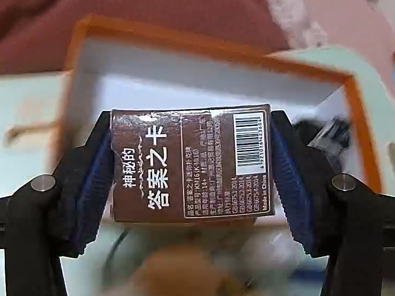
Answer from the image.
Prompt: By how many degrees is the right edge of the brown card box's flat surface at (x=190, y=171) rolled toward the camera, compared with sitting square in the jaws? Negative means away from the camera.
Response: 1

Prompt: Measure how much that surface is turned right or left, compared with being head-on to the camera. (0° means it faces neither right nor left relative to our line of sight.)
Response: 1 deg left.

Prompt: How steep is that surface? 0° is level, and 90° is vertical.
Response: 30 deg.

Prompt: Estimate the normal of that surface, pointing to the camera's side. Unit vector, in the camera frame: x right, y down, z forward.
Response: x=0.01, y=0.04, z=-1.00

